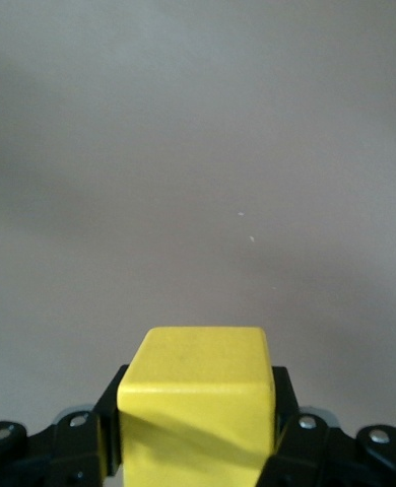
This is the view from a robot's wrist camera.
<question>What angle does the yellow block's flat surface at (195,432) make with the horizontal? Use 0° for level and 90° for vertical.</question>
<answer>6 deg</answer>
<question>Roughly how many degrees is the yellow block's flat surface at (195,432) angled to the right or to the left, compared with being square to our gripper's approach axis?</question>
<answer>Left by 2 deg</answer>
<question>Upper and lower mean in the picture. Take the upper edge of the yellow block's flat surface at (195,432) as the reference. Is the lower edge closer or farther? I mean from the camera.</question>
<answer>Farther</answer>
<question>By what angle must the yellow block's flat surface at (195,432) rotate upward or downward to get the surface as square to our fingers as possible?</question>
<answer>Turn it up by 3 deg</answer>
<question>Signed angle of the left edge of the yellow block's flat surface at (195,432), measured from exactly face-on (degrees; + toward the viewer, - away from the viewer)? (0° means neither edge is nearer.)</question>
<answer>-7</answer>
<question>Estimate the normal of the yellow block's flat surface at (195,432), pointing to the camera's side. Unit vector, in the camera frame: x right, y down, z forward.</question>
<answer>[-0.10, 0.16, -0.98]</answer>
